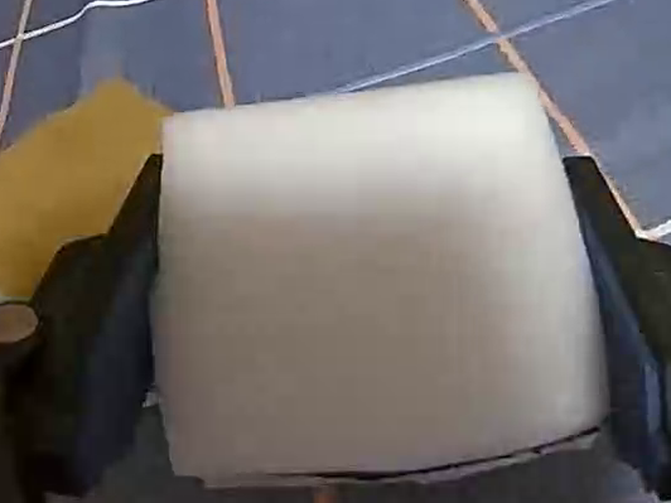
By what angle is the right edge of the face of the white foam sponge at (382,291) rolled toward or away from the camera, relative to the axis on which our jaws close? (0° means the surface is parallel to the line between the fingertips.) 4° toward
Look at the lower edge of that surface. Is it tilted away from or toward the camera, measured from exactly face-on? toward
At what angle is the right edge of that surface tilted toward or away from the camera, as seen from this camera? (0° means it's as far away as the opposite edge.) 2° toward
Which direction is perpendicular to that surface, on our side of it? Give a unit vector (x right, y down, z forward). x=-0.10, y=-0.24, z=-0.97
